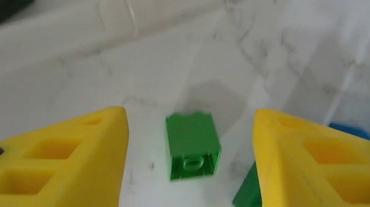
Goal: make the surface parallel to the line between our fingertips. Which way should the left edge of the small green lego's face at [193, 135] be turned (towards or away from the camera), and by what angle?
Turn it 5 degrees away from the camera.
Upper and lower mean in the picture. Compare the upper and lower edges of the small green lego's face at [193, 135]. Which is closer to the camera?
Lower.
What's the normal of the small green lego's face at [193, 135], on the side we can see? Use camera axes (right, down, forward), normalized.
x=0.07, y=-0.68, z=-0.73
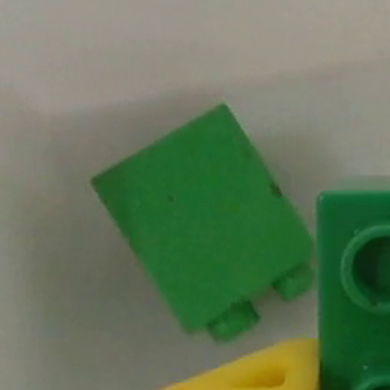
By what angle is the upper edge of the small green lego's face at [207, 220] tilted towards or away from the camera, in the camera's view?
8 degrees away.
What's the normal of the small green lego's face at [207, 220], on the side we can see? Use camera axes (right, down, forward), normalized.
x=-0.14, y=-0.16, z=-0.98
